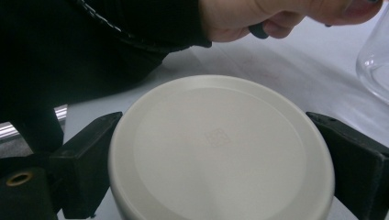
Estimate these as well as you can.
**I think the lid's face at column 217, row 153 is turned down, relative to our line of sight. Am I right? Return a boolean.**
False

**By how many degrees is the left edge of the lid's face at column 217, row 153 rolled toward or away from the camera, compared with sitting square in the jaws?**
1° toward the camera

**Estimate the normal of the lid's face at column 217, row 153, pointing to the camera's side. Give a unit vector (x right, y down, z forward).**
(0.02, -0.67, -0.74)

